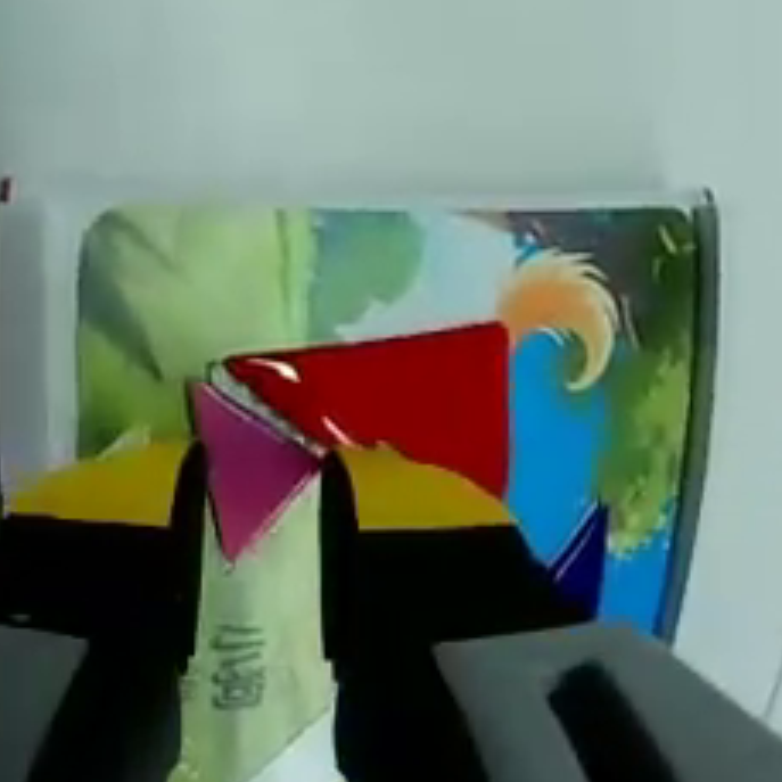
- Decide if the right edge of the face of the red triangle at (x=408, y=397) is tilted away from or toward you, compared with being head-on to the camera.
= away
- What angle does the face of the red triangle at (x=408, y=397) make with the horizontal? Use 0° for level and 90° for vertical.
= 2°
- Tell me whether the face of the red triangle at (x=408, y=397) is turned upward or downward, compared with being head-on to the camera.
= down
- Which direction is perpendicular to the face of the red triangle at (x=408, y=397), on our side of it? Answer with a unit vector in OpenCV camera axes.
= x=0.42, y=0.21, z=-0.88
